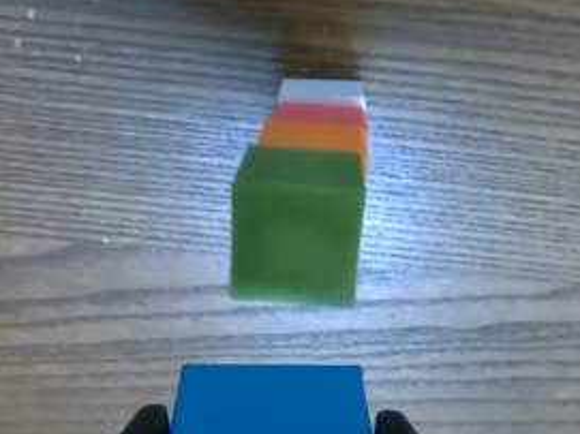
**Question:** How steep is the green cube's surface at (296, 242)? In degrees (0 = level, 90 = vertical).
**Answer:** 1°

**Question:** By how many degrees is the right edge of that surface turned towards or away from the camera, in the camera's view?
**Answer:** towards the camera by 2°

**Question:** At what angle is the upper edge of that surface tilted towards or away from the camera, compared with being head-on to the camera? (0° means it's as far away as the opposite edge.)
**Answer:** towards the camera by 22°

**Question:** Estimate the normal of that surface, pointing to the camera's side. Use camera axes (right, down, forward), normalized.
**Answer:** [-0.04, 0.33, -0.94]

